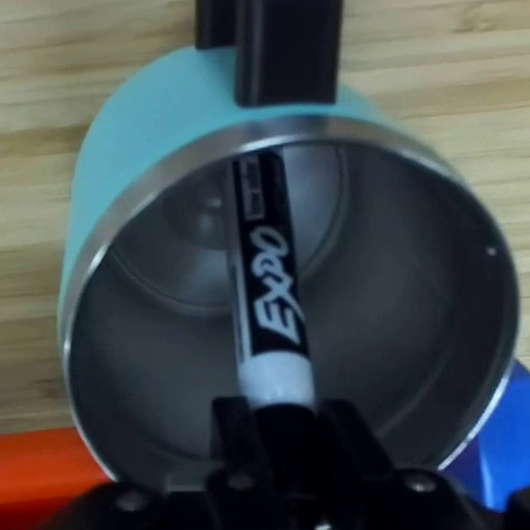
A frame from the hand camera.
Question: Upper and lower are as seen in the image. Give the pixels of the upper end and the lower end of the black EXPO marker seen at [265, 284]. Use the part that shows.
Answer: [255, 152] and [276, 413]

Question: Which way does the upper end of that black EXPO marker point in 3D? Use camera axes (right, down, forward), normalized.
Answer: (-0.07, -0.81, 0.58)

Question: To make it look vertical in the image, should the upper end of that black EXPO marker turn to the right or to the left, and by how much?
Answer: turn it 5° right

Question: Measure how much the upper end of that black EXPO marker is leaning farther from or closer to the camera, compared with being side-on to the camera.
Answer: 35° farther

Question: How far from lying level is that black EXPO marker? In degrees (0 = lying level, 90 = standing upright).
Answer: 55°

